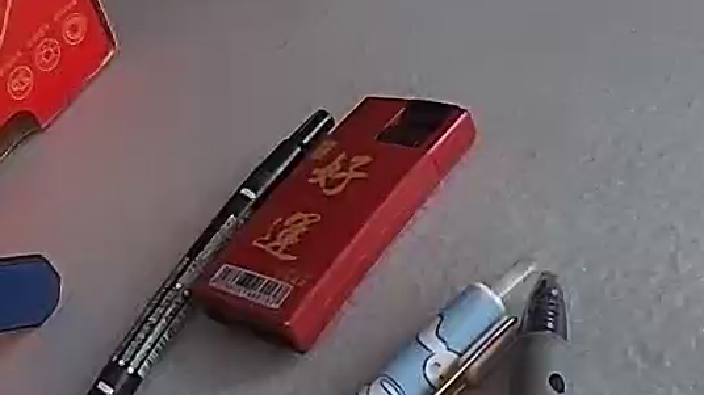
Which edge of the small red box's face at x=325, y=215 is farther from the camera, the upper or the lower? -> Upper.
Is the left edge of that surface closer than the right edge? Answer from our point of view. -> No.
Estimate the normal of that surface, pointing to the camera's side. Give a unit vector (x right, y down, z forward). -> [-0.35, -0.72, -0.59]
